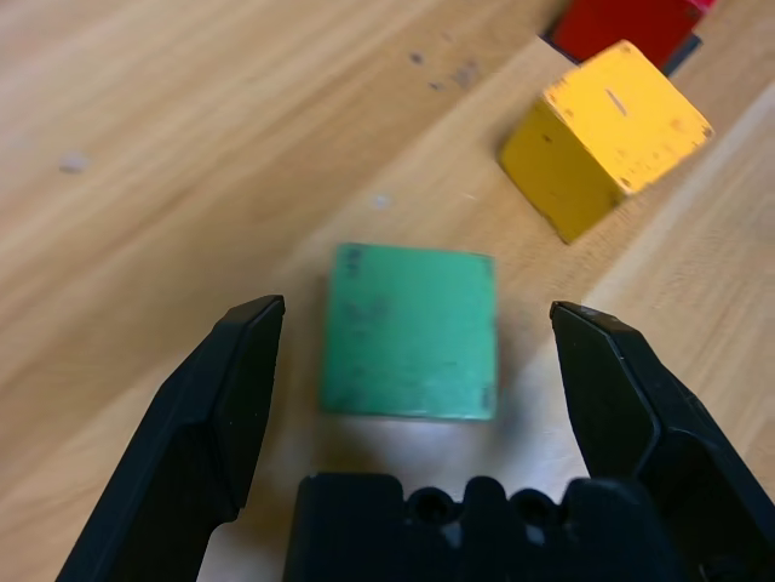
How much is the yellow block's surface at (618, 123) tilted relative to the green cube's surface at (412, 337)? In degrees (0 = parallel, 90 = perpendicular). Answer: 2 degrees
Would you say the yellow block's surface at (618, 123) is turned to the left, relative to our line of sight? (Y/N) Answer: N
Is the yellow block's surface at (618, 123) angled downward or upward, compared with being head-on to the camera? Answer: up
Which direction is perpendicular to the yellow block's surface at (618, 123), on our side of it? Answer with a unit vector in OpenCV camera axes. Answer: [0.09, -0.28, -0.95]
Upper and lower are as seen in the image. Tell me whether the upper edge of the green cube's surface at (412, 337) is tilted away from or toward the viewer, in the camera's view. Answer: away
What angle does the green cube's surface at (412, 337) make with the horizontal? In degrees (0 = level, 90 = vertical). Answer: 2 degrees
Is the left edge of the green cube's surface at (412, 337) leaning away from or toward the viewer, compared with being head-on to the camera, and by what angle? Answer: toward by 7 degrees
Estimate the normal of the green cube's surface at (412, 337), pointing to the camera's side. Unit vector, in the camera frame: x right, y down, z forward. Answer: [0.07, -0.30, -0.95]
